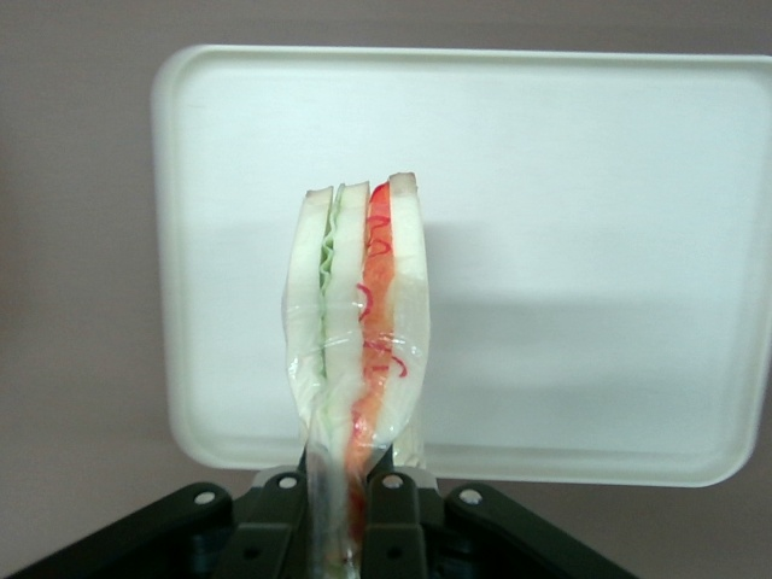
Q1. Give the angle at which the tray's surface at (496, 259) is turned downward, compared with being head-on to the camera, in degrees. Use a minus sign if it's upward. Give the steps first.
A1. Normal (right, down, forward): (-0.04, 0.16, -0.99)
Result: 6

